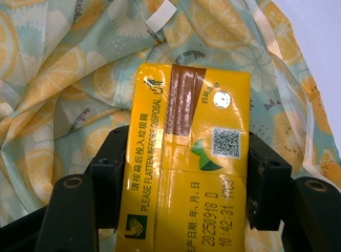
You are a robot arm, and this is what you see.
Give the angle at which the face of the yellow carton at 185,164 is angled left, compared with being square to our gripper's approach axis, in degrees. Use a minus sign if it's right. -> 1
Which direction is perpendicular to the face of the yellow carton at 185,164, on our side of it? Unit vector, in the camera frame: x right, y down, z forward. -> x=0.05, y=-0.21, z=-0.98
